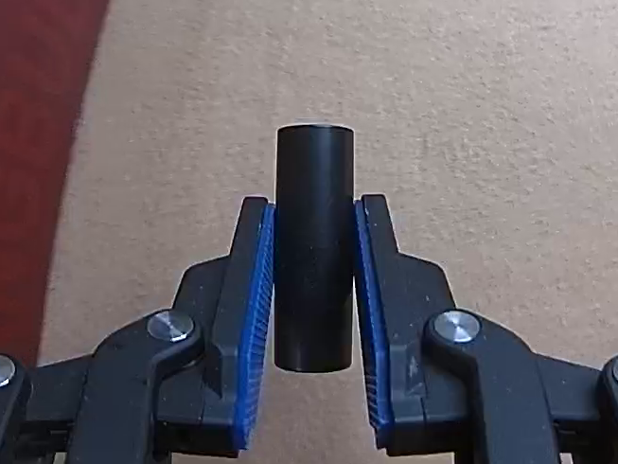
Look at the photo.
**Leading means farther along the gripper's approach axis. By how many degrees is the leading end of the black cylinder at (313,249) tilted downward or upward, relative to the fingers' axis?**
62° upward

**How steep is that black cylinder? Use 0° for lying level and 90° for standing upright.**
11°

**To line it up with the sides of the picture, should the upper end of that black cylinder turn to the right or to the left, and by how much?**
turn it 2° to the right

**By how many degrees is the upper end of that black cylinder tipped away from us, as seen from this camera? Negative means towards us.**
-5

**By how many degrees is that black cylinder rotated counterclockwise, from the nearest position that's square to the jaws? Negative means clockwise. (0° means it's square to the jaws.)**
2

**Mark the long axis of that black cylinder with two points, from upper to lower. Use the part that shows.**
(310,125) and (317,372)

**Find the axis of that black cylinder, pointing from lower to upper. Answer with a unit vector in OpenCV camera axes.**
(-0.03, -1.00, -0.06)

